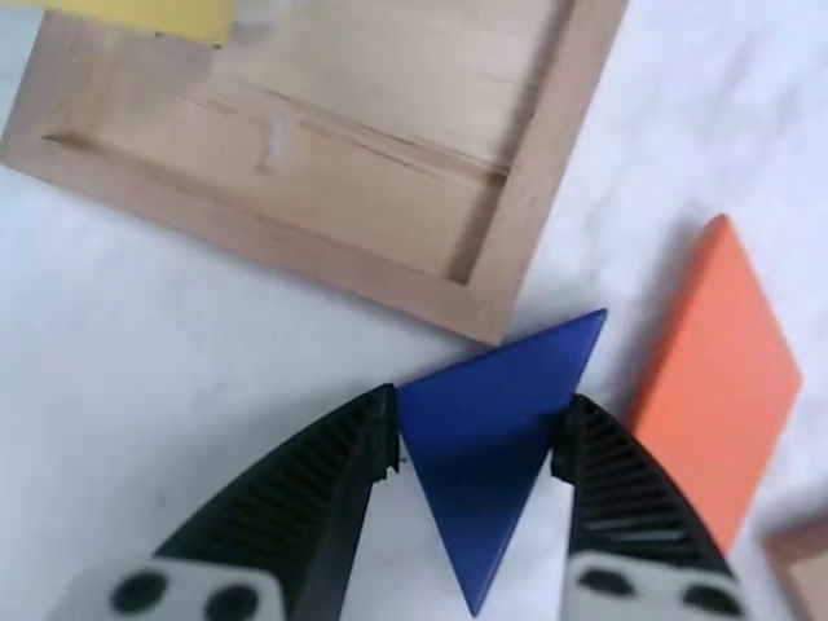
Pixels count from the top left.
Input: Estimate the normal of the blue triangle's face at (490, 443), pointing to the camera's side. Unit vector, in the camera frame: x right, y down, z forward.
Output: (-0.17, 0.06, -0.98)
